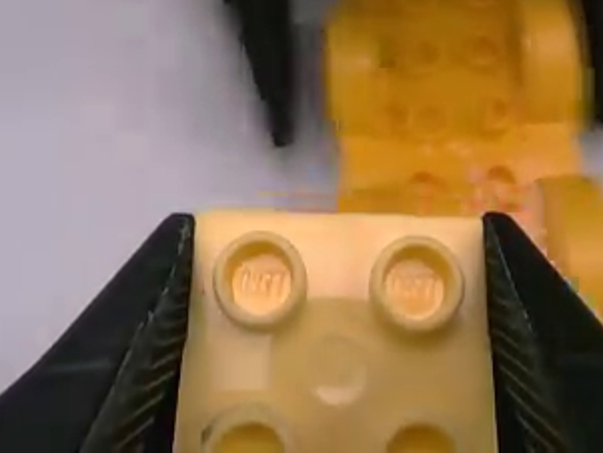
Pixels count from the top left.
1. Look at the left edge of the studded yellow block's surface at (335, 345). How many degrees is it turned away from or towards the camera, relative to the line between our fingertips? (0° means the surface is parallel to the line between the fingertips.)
Away by 3°.
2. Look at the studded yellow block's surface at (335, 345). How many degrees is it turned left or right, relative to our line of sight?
Left by 2°.
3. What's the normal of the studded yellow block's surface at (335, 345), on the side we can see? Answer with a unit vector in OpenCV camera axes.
x=-0.08, y=-0.08, z=-0.99
